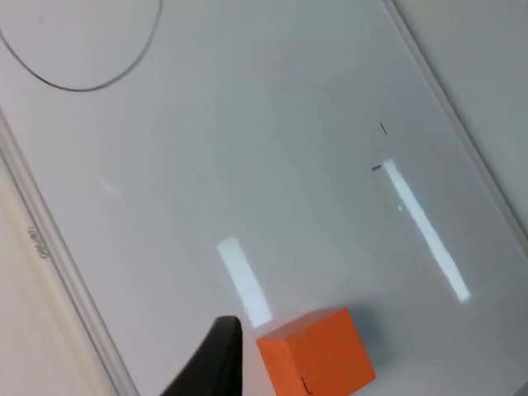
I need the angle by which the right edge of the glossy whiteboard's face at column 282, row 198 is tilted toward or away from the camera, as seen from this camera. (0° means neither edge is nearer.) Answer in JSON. {"direction": "away", "degrees": 25}
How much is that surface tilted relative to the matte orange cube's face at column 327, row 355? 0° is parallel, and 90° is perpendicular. 2 deg
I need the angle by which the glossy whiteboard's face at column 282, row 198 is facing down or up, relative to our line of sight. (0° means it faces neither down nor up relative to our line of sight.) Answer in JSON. {"direction": "up", "degrees": 21}
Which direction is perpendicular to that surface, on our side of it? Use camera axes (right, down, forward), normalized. x=0.37, y=-0.32, z=-0.87
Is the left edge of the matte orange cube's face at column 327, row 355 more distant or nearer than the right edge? nearer
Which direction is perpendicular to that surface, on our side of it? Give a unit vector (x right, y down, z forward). x=0.35, y=-0.34, z=-0.87
